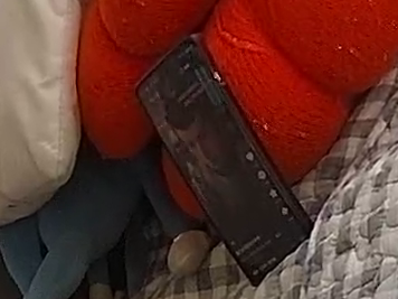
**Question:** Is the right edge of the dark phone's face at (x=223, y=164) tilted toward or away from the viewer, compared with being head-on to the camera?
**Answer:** Toward.

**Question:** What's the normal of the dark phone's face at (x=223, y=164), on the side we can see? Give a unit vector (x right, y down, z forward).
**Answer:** x=-0.57, y=0.32, z=-0.76

